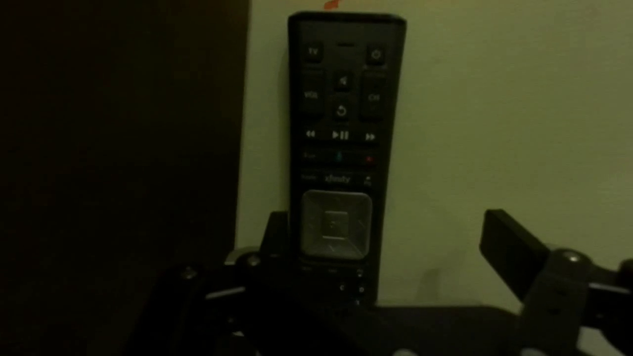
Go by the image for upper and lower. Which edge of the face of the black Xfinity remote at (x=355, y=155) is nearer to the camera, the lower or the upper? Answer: upper
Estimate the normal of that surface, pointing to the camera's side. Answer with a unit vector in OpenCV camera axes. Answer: (-0.08, 0.25, -0.96)
